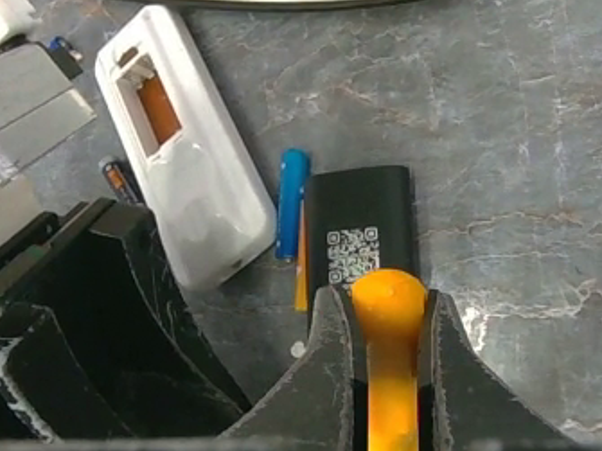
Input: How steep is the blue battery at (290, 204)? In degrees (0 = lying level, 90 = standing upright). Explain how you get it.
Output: Ends: lower (284, 259); upper (296, 148)
Axis, upper to lower (right, down, forward): [-0.10, 0.98, -0.16]
Up: [-0.55, -0.18, -0.81]
Result: 1 deg
